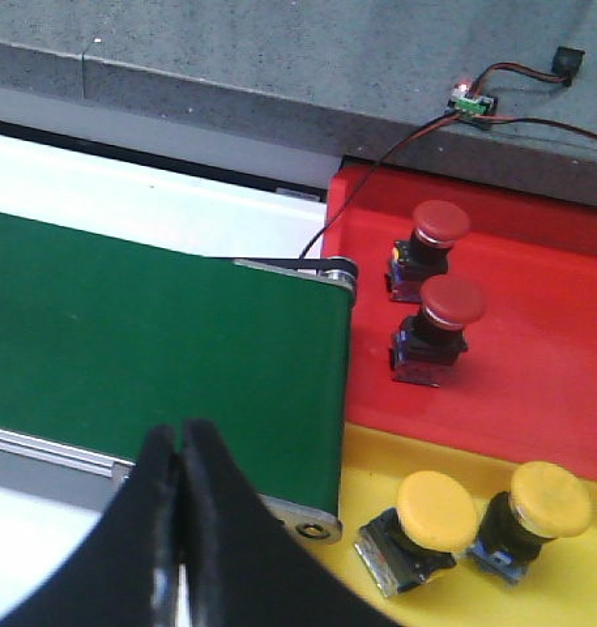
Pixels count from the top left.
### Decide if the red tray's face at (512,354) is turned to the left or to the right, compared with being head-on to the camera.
Right

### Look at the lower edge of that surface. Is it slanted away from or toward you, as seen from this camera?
Toward

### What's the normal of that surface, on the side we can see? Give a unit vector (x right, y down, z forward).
x=0.21, y=-0.64, z=-0.74

